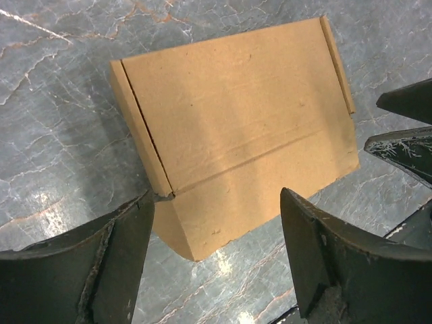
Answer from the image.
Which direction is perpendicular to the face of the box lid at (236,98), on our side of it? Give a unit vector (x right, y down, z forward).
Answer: (0.38, -0.06, -0.92)
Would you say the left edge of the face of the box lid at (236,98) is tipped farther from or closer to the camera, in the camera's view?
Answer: Closer.
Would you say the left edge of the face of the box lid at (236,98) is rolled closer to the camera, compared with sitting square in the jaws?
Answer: Yes.
